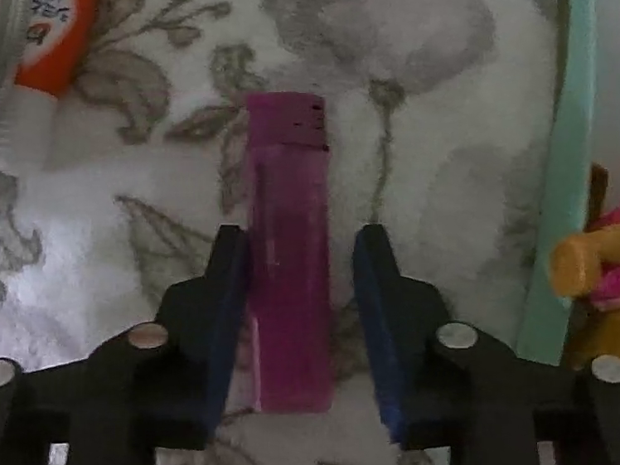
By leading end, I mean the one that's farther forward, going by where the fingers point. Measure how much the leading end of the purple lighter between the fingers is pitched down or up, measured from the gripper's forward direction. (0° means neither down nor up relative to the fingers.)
Up by 60 degrees
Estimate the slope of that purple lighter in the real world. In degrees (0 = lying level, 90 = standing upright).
1 degree
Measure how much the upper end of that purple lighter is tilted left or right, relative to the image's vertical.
0 degrees
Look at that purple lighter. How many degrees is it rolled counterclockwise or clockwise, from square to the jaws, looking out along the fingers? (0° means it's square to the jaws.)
Counterclockwise by 1 degree
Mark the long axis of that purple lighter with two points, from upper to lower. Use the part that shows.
<288, 92> and <290, 412>
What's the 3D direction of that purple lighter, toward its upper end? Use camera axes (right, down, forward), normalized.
[-0.01, -1.00, 0.02]
